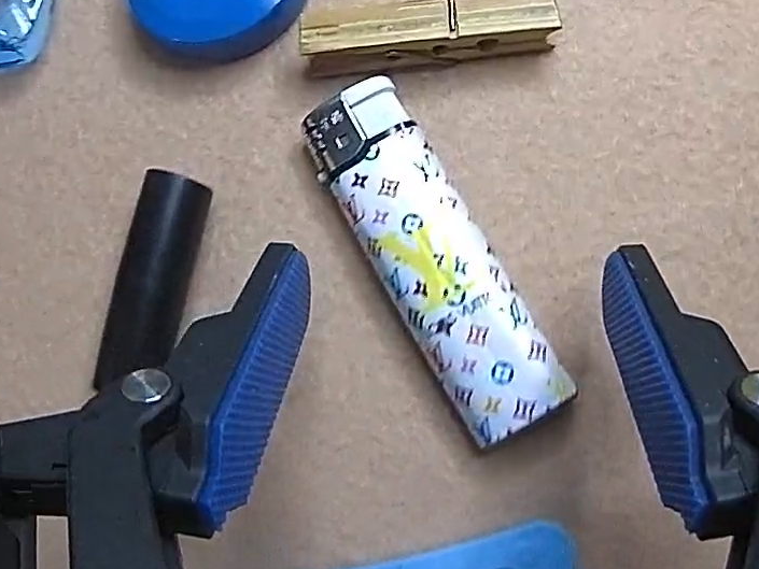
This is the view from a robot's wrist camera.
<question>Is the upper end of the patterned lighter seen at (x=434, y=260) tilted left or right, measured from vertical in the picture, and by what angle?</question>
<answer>31 deg left</answer>
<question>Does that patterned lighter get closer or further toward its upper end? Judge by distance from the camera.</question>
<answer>further</answer>
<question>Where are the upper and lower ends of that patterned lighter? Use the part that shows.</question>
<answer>(x=338, y=93) and (x=534, y=423)</answer>
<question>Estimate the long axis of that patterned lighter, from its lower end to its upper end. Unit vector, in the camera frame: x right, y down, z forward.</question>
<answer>x=-0.48, y=-0.86, z=0.16</answer>
